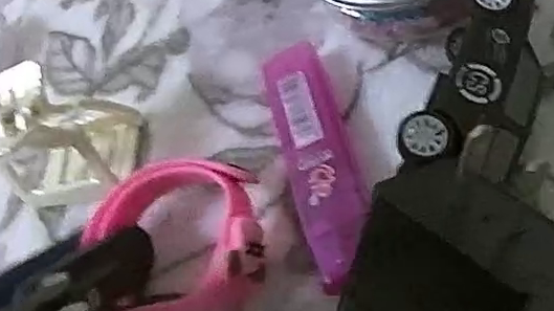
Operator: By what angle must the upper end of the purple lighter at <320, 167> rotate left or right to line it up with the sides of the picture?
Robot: Turn it 15 degrees right
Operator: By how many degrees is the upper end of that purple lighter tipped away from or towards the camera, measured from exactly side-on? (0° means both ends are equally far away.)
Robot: 34 degrees away from the camera
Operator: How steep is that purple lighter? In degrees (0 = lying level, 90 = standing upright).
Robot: 1 degree
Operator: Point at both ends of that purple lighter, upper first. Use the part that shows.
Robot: <290, 45> and <353, 289>
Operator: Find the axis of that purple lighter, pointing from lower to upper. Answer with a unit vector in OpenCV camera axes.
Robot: x=-0.18, y=-0.81, z=0.56
